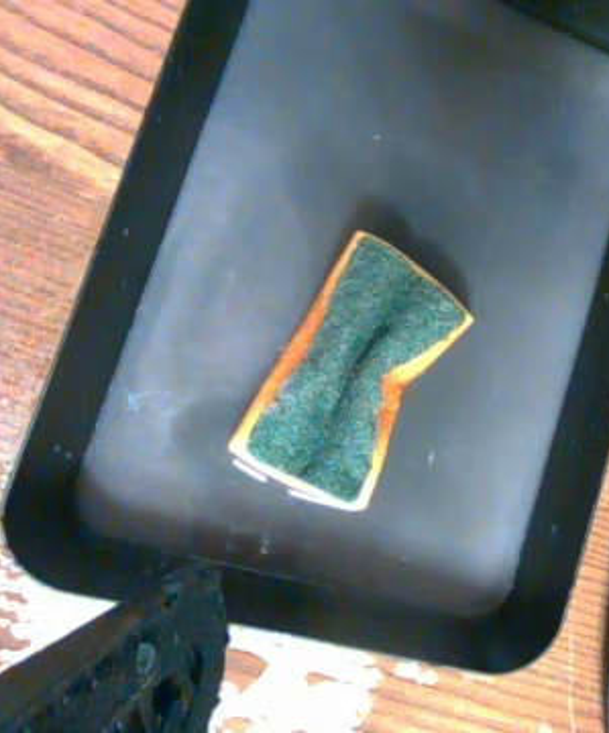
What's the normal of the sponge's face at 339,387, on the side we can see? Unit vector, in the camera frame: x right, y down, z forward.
x=-0.04, y=-0.02, z=-1.00
